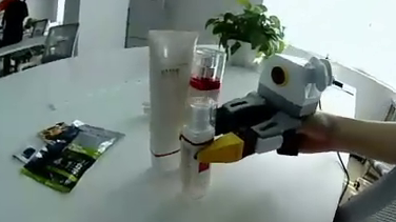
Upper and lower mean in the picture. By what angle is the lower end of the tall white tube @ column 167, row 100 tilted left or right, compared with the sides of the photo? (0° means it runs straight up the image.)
4° left.

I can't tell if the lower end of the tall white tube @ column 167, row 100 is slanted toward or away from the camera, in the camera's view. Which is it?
Away from the camera.

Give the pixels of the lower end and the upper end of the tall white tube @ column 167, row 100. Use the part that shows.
column 164, row 170 and column 173, row 30

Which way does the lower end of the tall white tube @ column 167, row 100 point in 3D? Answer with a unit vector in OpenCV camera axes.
x=-0.11, y=0.92, z=0.37

